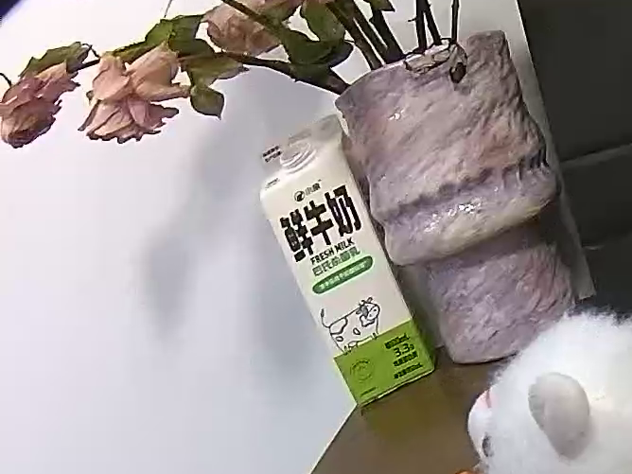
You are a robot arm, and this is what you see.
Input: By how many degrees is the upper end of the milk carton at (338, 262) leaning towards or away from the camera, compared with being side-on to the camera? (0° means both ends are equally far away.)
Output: 4 degrees towards
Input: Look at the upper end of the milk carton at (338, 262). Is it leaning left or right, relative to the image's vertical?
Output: left
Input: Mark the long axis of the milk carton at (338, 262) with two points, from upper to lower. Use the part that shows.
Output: (293, 132) and (391, 392)
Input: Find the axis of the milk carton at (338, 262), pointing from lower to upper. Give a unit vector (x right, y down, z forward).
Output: (-0.40, -0.92, -0.02)
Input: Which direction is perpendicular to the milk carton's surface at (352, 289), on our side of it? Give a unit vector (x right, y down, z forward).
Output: (-0.23, 0.13, -0.96)
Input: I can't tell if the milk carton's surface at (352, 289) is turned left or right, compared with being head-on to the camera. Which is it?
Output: left
